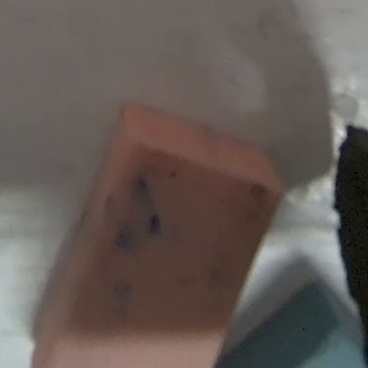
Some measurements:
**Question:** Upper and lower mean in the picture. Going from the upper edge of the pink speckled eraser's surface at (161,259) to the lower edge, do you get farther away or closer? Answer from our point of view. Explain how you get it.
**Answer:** Normal (right, down, forward): x=0.19, y=0.58, z=-0.79
Result: Farther away

